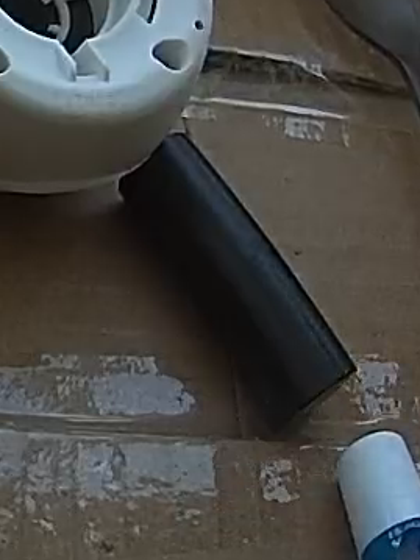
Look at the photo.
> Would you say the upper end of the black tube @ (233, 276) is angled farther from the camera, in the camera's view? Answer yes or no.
Yes.
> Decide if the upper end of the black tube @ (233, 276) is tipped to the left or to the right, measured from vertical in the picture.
Left.
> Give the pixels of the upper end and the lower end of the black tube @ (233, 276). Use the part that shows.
(142, 157) and (318, 400)
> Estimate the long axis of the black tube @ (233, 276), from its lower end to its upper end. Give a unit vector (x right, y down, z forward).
(-0.59, -0.77, 0.22)
